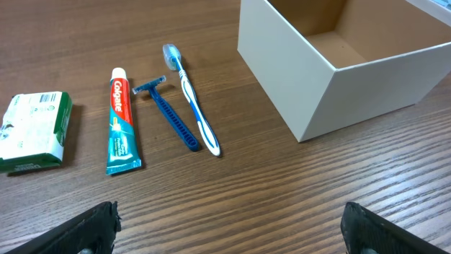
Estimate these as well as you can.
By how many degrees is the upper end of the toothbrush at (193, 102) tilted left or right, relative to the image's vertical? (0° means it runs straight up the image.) Left by 24 degrees.
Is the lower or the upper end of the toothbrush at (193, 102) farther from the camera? Upper.
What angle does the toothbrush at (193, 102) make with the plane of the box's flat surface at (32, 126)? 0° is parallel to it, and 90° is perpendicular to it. 2 degrees.
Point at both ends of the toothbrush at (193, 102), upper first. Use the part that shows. (167, 44) and (217, 156)
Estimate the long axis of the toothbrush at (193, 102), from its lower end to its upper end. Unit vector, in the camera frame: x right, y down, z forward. (-0.39, -0.77, 0.50)
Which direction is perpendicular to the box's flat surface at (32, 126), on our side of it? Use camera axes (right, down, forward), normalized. (0.07, -0.60, -0.80)
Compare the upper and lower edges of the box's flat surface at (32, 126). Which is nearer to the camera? Lower.
